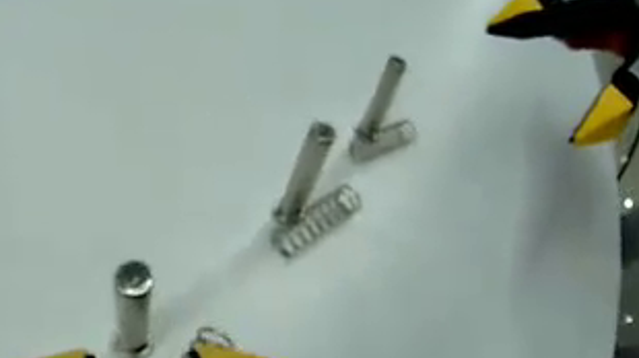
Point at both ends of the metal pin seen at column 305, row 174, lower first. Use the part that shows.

column 282, row 225 and column 325, row 122

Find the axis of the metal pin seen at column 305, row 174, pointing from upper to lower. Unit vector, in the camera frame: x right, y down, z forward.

[-0.30, 0.66, 0.69]

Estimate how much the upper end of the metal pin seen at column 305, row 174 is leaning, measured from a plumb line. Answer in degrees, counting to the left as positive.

0

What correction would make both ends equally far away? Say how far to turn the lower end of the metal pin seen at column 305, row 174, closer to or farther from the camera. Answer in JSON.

{"turn": "closer", "degrees": 45}

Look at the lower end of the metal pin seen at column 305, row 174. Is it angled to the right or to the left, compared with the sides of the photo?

Left.

